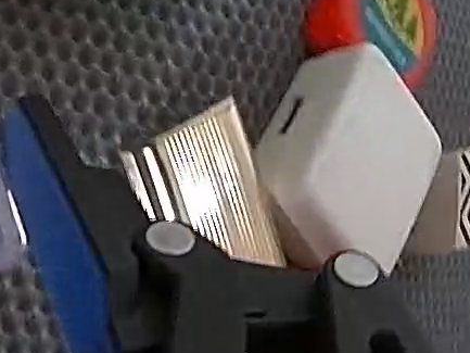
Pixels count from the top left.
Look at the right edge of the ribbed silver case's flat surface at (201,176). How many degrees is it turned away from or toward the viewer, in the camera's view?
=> 24 degrees away
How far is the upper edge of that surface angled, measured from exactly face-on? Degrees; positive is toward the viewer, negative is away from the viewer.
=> 2
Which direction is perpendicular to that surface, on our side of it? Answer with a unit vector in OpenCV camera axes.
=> [0.45, 0.03, -0.89]
